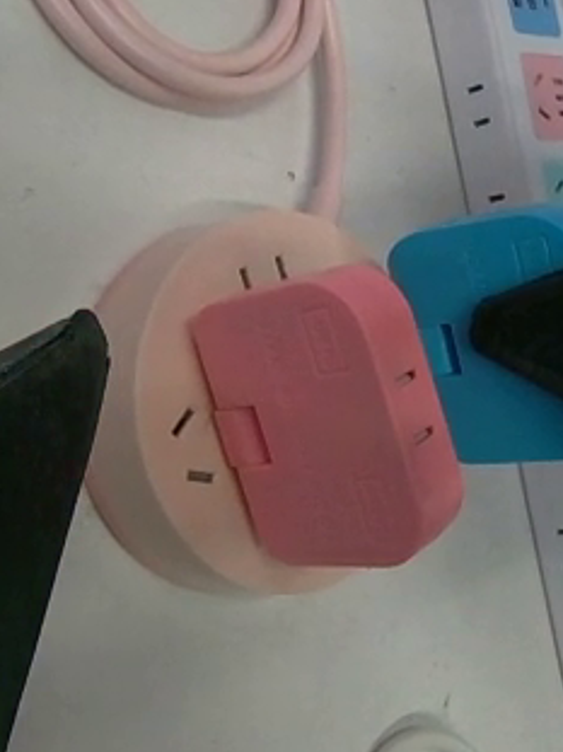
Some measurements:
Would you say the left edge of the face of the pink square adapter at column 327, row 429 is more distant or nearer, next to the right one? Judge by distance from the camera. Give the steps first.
Normal (right, down, forward): x=-0.65, y=0.34, z=-0.68
Result: More distant
